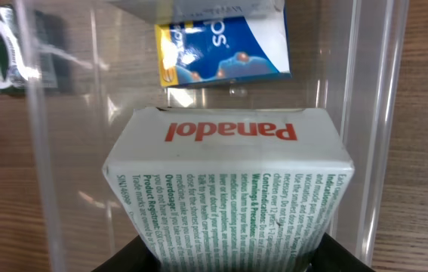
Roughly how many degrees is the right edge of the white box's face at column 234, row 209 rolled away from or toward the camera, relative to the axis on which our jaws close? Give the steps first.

Normal (right, down, forward): (-0.08, 0.53, -0.85)
Line between the fingertips: (0.99, 0.01, -0.11)
Result: 1 deg away

